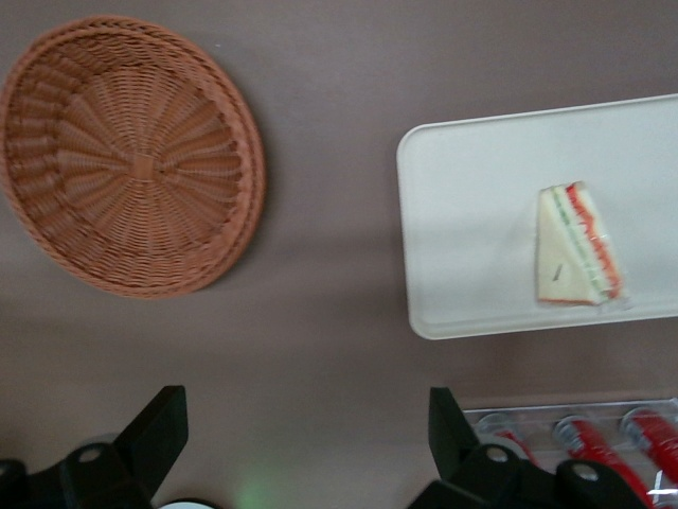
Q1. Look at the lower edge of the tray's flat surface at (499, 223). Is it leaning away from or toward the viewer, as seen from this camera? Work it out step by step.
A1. Normal (right, down, forward): x=-0.03, y=0.27, z=-0.96
Result: Away from the viewer

